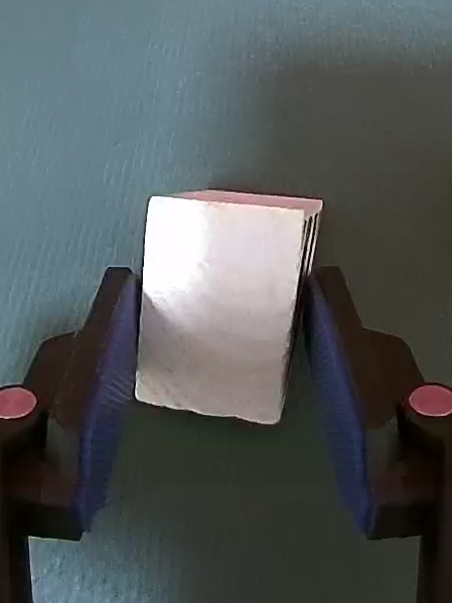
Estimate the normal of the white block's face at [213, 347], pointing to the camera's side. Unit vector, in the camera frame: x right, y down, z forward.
x=-0.11, y=0.41, z=-0.90

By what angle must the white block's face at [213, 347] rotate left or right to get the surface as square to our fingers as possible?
Turn it 7 degrees right

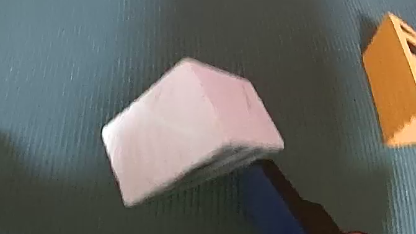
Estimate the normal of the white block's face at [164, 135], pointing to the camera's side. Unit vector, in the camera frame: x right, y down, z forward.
x=-0.52, y=-0.10, z=-0.85

